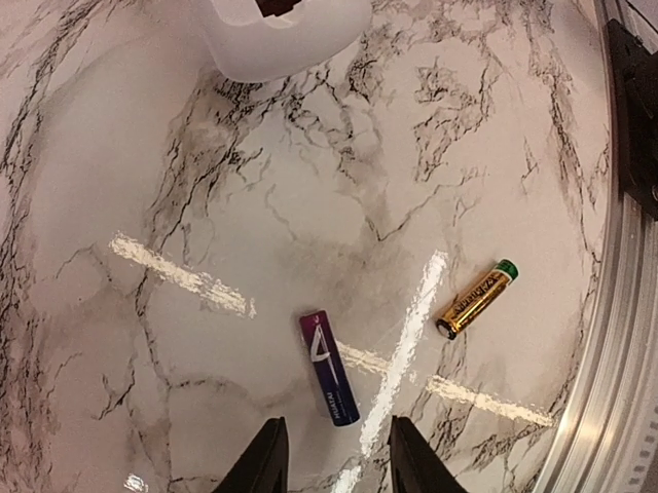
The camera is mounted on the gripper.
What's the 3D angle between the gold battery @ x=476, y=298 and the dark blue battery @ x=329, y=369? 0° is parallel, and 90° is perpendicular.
72 deg
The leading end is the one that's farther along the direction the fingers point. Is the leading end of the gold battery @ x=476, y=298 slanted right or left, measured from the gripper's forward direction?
Right
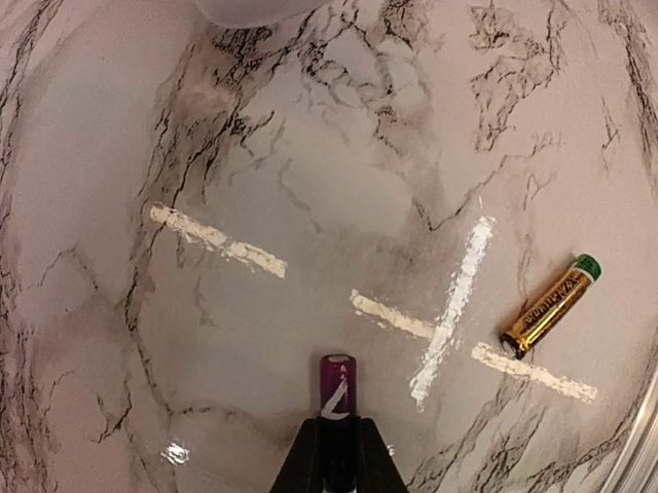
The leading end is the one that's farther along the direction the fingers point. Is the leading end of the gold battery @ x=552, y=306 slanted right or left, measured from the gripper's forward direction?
Right
